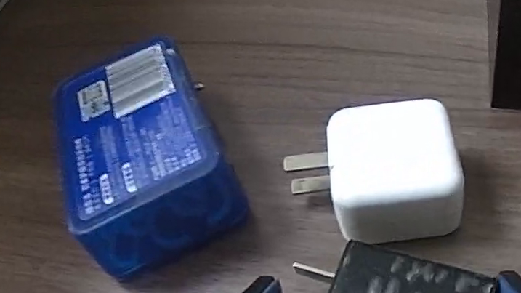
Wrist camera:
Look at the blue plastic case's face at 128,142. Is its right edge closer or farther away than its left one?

Closer.

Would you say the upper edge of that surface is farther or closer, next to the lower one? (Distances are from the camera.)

Farther.

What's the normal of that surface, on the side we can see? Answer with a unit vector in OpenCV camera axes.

x=-0.24, y=-0.64, z=-0.73

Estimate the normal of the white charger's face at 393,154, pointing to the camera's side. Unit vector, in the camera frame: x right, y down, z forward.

x=-0.25, y=-0.59, z=-0.77

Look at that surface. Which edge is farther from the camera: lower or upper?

The upper edge.

